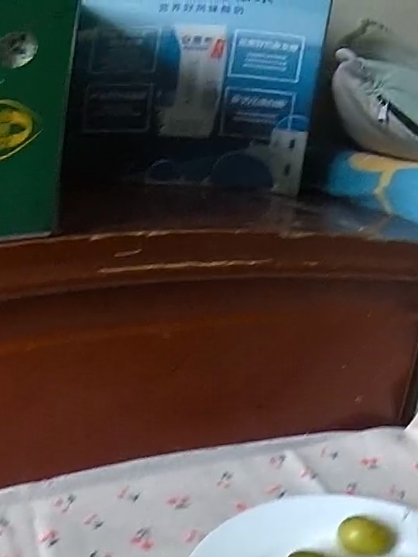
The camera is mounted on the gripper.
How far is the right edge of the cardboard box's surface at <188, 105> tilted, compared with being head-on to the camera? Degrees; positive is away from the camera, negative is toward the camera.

-6

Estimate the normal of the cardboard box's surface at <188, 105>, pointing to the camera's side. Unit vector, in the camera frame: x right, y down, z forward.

[-0.07, 0.26, -0.96]

